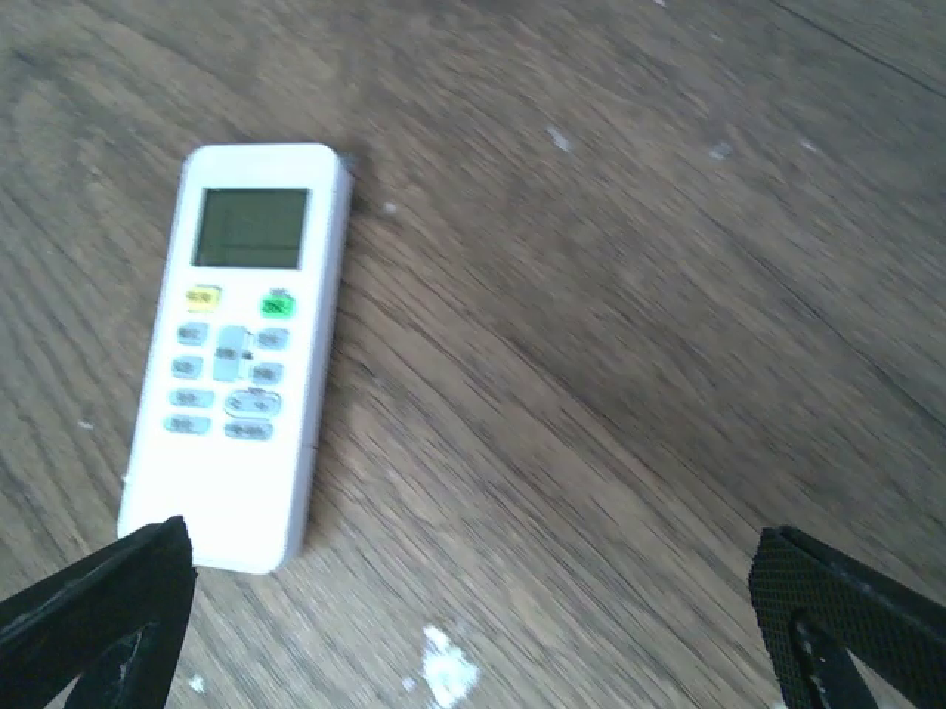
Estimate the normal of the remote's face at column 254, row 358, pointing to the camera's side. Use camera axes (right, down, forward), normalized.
(-0.16, -0.19, -0.97)
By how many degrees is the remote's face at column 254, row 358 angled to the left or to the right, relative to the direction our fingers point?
To the left by 11°.
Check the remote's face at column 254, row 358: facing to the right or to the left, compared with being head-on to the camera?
To the left.
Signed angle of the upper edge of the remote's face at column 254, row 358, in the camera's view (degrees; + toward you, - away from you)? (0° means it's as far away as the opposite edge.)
-12
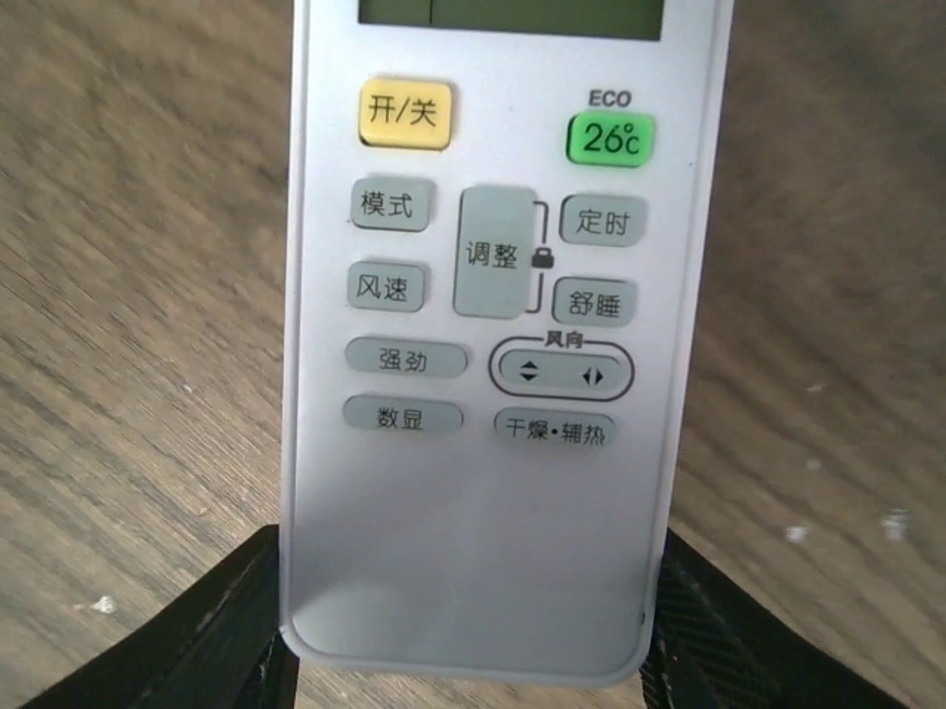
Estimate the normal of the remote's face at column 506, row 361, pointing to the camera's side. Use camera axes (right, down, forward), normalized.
(-0.01, 0.13, -0.99)
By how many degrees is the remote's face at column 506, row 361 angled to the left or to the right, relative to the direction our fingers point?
0°.
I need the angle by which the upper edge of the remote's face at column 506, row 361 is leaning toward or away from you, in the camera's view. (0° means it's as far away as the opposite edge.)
Toward me by 8°.
